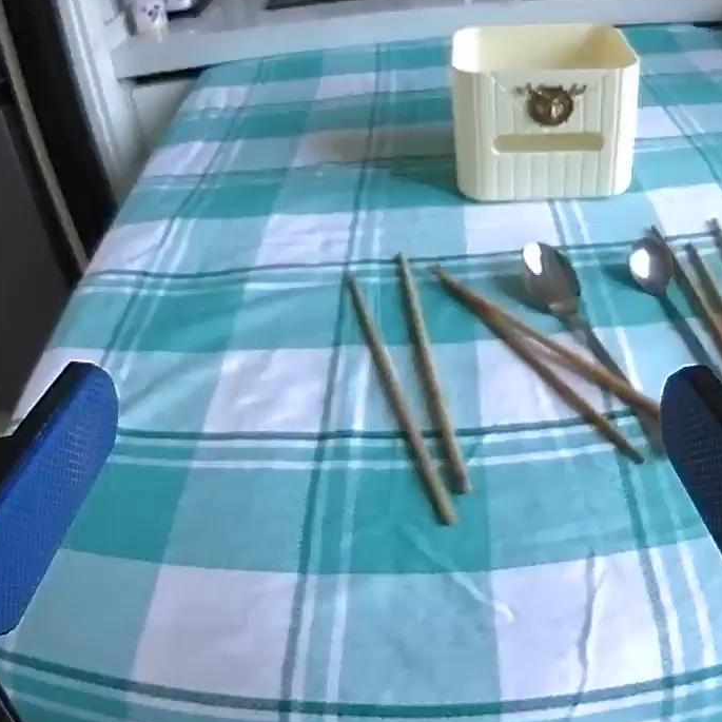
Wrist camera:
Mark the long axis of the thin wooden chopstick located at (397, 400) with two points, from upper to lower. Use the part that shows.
(347, 273) and (449, 525)
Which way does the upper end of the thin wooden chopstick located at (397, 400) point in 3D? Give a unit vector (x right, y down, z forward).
(-0.24, -0.67, 0.70)
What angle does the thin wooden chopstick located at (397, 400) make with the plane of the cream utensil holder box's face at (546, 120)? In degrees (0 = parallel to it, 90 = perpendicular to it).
68 degrees
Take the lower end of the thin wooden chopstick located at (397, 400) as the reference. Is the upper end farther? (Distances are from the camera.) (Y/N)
Y
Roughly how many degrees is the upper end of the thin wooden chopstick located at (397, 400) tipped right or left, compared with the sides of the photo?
22 degrees left
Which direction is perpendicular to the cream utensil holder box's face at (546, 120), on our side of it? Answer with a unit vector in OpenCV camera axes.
(-0.14, 0.73, -0.66)
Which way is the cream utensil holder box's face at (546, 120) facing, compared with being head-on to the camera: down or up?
down
